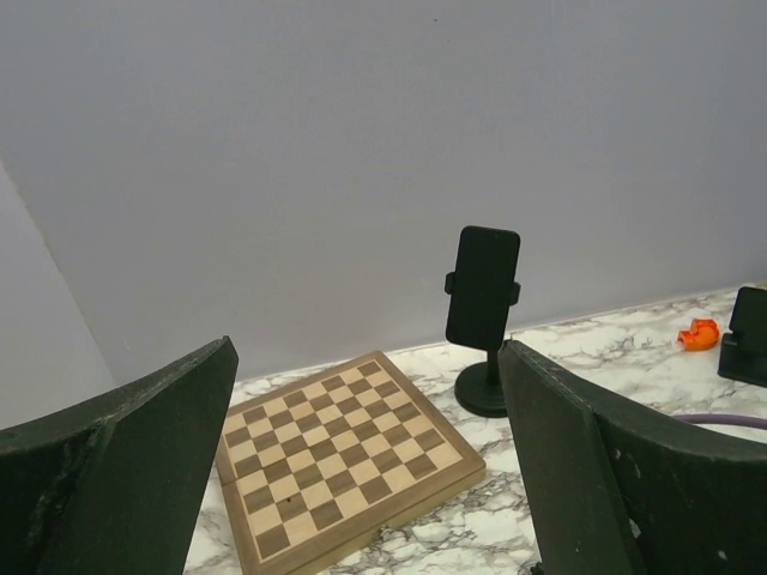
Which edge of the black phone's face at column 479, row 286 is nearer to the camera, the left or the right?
Right.
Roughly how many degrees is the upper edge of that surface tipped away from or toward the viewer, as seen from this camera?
8° toward.
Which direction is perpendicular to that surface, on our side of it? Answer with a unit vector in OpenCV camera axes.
(-0.43, 0.14, -0.89)
